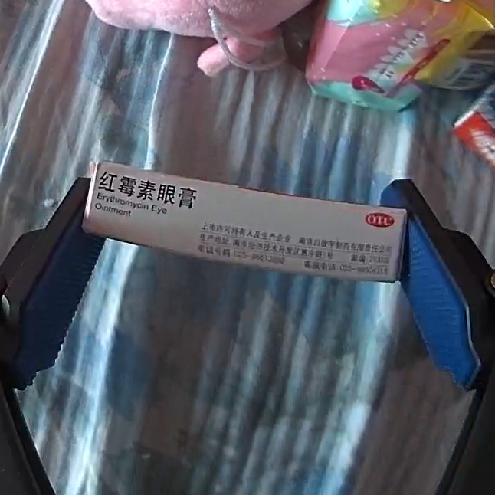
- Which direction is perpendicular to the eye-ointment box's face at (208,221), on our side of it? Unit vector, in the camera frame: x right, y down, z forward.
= x=-0.05, y=0.08, z=-1.00
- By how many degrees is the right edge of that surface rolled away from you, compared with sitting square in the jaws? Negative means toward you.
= -3
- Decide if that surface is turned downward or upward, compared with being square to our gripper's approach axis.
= up
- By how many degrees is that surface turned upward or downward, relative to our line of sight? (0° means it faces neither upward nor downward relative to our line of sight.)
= down by 2°
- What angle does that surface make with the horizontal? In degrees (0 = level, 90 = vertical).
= 7°
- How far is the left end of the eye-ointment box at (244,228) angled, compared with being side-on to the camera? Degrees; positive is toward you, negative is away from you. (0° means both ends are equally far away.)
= -2
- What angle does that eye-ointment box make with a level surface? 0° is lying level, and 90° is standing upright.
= 1°
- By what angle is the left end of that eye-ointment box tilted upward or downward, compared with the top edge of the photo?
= up by 10°
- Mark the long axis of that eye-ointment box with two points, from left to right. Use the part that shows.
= (86,194) and (403,249)
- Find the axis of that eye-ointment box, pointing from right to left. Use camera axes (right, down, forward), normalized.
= x=-0.98, y=-0.18, z=0.02
